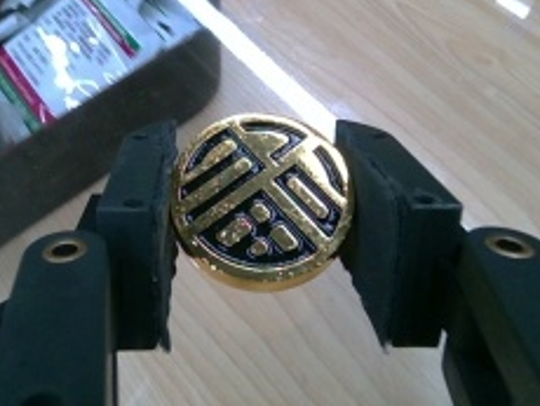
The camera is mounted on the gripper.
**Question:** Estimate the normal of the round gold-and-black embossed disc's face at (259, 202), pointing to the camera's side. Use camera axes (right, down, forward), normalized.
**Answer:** [0.05, -0.39, -0.92]

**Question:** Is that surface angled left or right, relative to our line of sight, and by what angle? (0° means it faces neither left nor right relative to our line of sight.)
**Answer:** 2° right

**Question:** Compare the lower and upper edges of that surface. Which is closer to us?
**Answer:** Lower

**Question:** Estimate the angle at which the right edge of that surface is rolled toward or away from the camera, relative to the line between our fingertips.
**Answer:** 3° toward

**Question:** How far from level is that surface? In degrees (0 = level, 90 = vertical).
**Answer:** 1°

